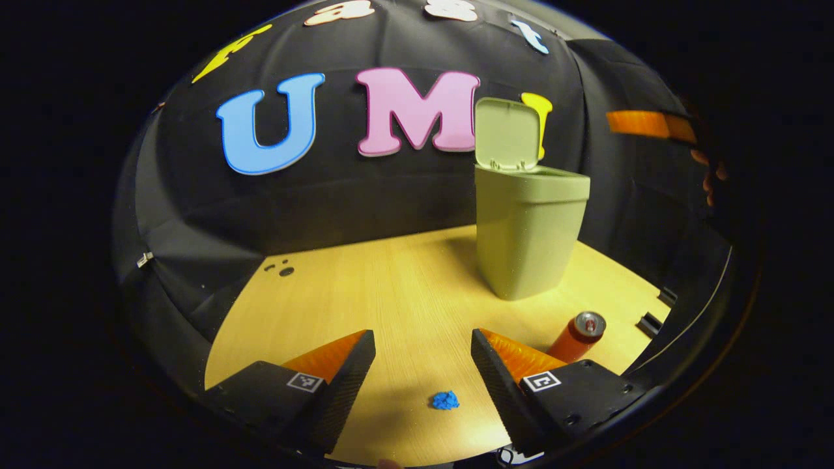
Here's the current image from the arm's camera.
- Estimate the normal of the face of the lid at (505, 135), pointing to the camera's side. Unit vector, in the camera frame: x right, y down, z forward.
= (0.15, 0.51, -0.84)
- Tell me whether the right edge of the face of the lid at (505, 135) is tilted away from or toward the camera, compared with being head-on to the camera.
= away
